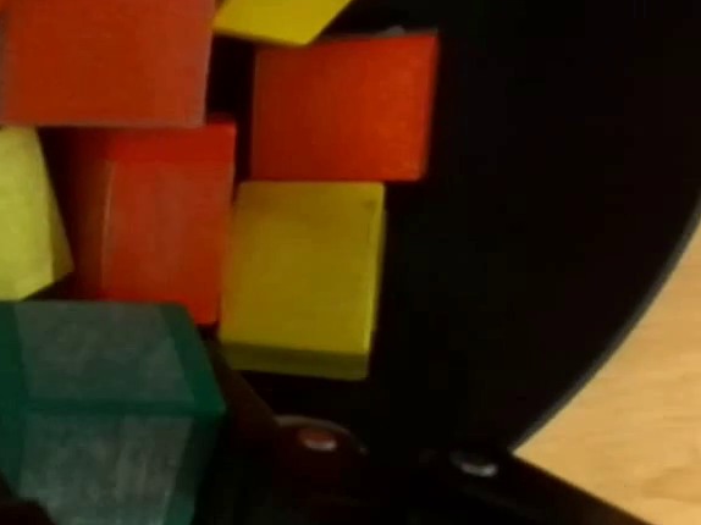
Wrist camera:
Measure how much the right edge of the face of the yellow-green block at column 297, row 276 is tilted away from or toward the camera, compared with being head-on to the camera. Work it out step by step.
Normal (right, down, forward): x=0.14, y=-0.05, z=-0.99
Result: 5° away
